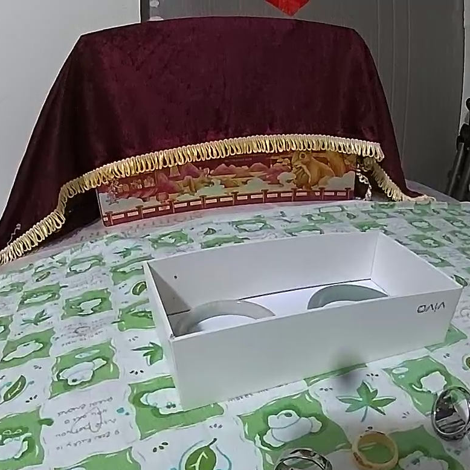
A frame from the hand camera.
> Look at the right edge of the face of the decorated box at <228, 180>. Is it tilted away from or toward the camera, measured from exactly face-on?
away from the camera
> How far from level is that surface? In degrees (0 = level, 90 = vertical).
88 deg
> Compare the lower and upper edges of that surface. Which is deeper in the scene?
the lower edge
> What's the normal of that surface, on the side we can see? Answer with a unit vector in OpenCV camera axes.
x=0.20, y=0.35, z=-0.92
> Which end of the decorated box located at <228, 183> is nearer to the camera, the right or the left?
the left end
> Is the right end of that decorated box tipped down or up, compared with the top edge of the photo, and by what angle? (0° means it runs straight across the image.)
up by 7 deg
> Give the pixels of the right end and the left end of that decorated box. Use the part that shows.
<358, 176> and <99, 208>
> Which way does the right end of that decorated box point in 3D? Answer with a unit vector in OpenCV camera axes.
x=0.98, y=-0.15, z=0.16
